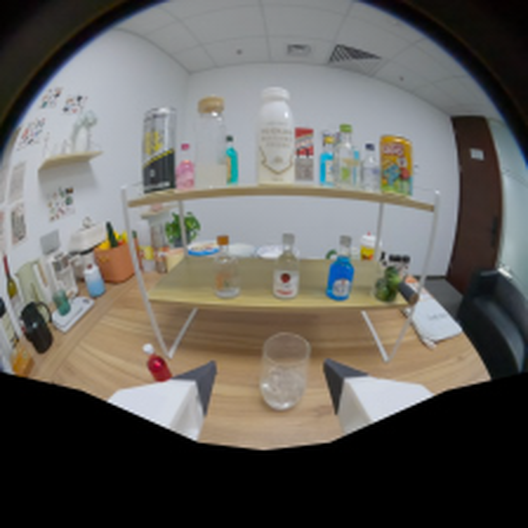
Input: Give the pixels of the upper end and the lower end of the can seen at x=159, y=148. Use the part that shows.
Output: x=162, y=108 and x=160, y=190
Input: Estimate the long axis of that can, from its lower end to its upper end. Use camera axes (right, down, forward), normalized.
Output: [-0.01, -0.93, -0.38]
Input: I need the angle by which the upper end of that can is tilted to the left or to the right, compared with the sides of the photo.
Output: Right by 1 deg.
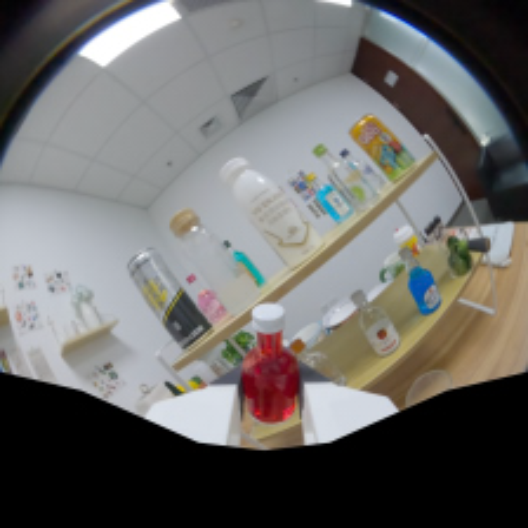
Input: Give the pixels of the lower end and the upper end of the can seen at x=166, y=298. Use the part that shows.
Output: x=198, y=338 and x=137, y=255
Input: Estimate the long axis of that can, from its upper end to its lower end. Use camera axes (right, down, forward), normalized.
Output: [0.64, 0.76, -0.03]
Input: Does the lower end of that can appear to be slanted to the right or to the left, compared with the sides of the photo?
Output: Right.
